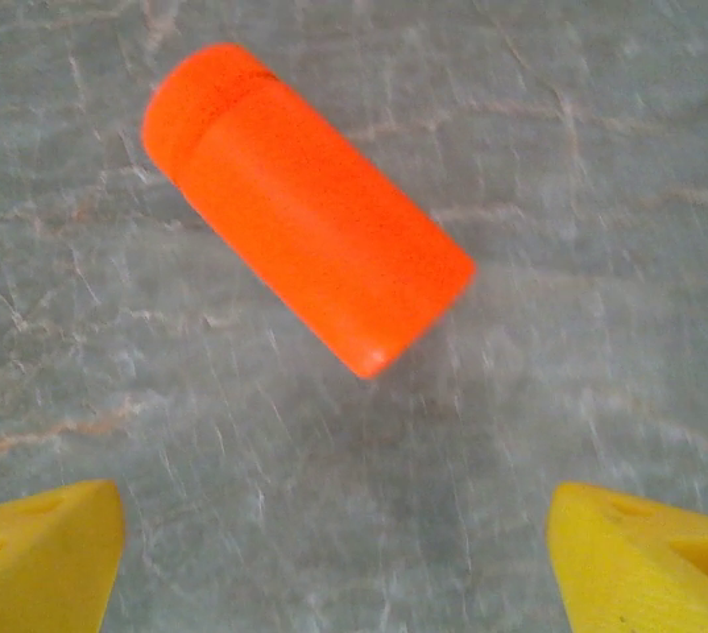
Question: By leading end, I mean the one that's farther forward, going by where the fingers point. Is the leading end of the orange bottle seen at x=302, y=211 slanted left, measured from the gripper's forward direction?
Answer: yes

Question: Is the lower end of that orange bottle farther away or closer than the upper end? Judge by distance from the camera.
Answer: closer

